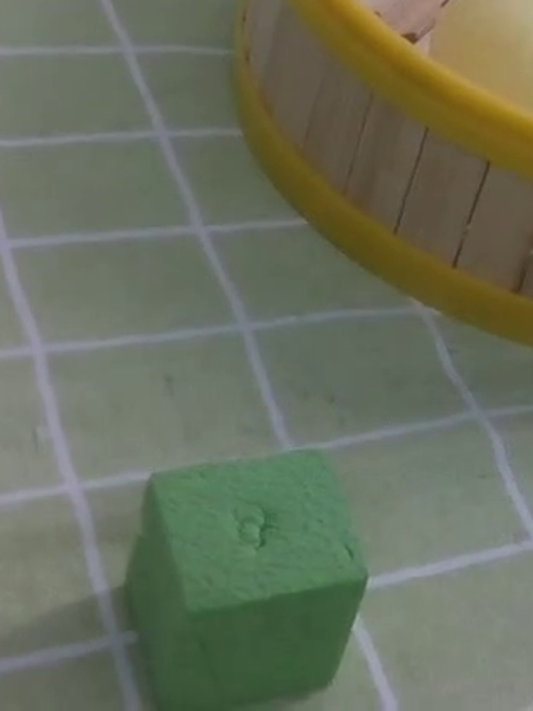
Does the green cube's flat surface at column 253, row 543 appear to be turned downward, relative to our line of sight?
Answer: no
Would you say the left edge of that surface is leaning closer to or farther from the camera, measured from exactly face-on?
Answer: closer
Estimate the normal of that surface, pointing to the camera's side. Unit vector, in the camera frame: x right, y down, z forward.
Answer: [0.17, -0.68, -0.71]
